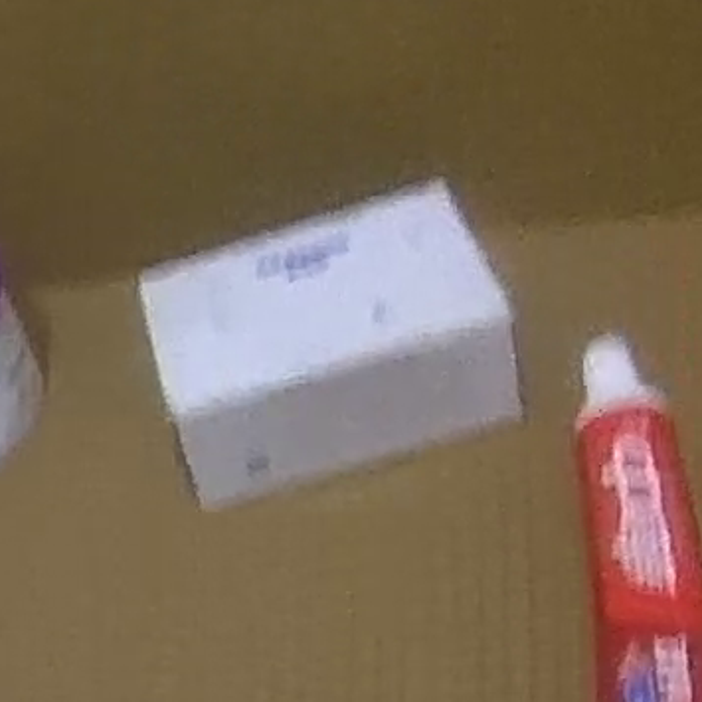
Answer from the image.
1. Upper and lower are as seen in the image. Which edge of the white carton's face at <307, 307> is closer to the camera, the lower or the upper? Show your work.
Normal (right, down, forward): (-0.15, -0.71, -0.69)
Result: lower
